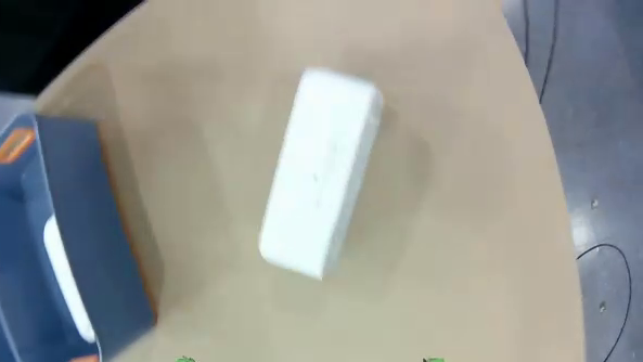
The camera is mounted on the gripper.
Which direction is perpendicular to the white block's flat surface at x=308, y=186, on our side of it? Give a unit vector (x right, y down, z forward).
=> (-0.27, 0.04, -0.96)
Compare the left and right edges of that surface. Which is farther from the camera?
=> Left
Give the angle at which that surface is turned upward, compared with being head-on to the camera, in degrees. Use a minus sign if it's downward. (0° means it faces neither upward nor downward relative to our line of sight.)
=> -3
